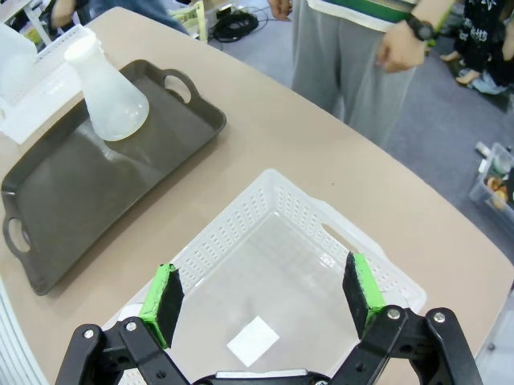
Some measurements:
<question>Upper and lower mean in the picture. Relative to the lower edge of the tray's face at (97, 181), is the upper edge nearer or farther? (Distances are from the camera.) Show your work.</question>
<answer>Normal (right, down, forward): (-0.08, -0.44, -0.89)
Result: Farther</answer>
